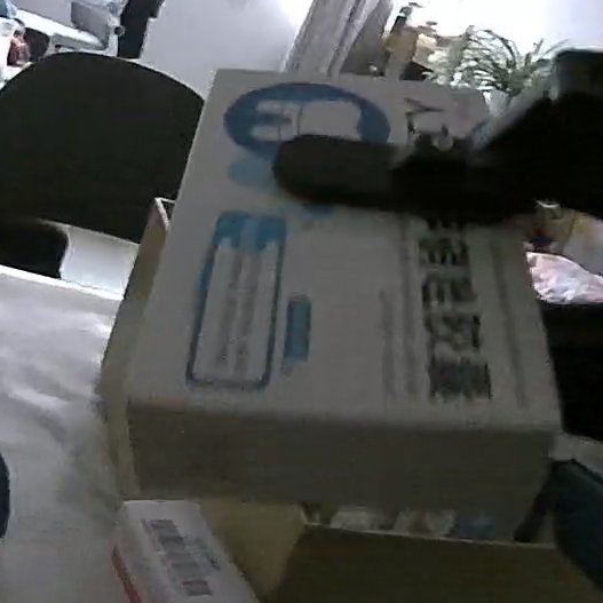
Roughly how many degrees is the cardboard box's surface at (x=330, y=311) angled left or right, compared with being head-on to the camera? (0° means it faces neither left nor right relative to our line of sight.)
6° right
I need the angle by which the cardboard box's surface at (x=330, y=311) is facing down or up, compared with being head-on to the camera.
44° up
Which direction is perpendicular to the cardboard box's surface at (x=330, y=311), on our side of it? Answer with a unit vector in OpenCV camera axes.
(0.05, -0.70, -0.71)
